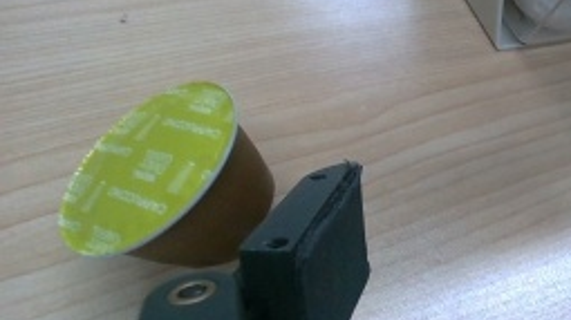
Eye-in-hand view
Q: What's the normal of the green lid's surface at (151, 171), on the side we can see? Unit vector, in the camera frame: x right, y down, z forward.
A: x=-0.50, y=-0.55, z=-0.67
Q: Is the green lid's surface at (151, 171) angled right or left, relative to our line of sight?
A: left
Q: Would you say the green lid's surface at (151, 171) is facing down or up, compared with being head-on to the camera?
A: up
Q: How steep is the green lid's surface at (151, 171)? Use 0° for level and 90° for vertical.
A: 19°
